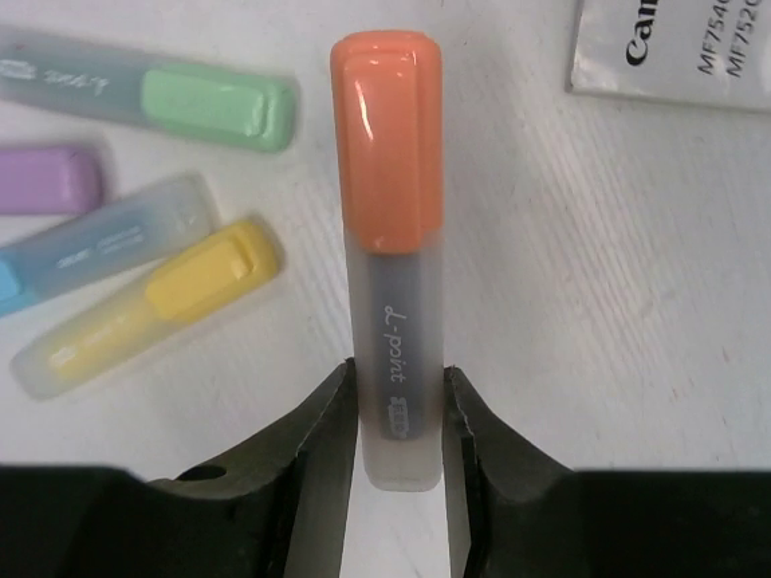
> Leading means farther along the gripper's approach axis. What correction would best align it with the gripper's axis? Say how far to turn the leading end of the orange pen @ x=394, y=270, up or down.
turn it down by 66 deg
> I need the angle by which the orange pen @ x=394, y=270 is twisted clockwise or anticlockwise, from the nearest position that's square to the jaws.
anticlockwise by 2 deg
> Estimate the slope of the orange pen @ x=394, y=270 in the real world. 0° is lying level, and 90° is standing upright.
12 deg
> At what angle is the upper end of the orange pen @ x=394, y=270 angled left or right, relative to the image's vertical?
left by 3 deg
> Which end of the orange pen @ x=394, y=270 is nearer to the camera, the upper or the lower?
upper
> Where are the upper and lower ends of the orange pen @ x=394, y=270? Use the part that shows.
x=383, y=32 and x=405, y=492
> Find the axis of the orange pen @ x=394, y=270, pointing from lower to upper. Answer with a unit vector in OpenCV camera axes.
(-0.05, -0.91, -0.40)
